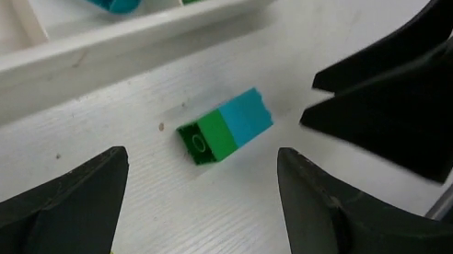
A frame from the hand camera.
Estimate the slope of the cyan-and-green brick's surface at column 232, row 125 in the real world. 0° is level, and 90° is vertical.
1 degree
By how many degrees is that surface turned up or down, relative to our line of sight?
up by 11 degrees
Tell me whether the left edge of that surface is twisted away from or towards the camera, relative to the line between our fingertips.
towards the camera
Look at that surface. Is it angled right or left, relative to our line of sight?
right
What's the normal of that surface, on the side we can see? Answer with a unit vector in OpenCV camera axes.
(0.54, -0.16, -0.83)
